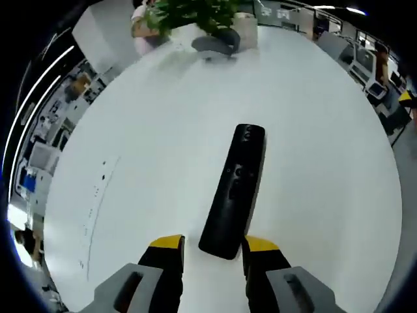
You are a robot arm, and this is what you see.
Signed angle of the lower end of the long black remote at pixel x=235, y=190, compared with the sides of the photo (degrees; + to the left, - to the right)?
16
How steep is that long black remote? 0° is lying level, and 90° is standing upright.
1 deg
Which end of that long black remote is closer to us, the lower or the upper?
the lower end
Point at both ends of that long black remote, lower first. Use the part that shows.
x=214, y=255 and x=252, y=124
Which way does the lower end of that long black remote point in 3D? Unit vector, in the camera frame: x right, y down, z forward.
[-0.32, 0.86, -0.39]
